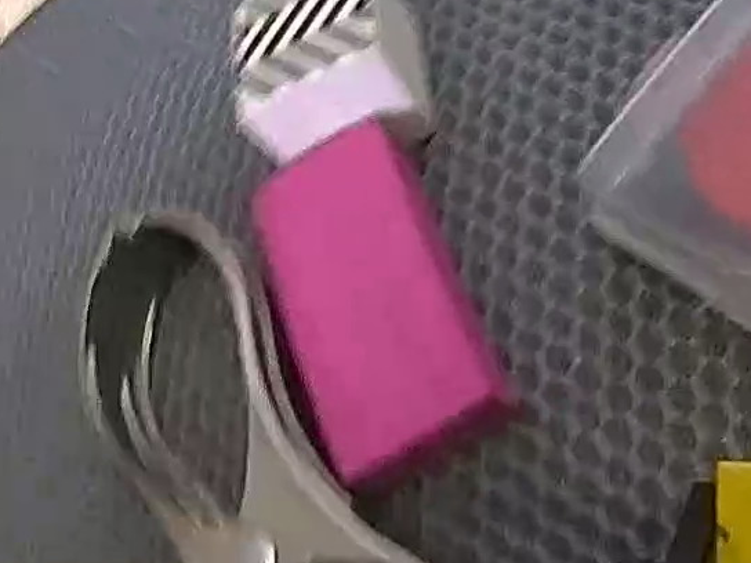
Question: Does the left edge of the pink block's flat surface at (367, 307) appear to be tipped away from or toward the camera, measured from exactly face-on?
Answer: away

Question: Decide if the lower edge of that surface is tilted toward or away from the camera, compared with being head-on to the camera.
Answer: toward

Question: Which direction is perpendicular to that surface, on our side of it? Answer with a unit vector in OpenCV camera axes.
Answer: [-0.49, -0.28, -0.82]

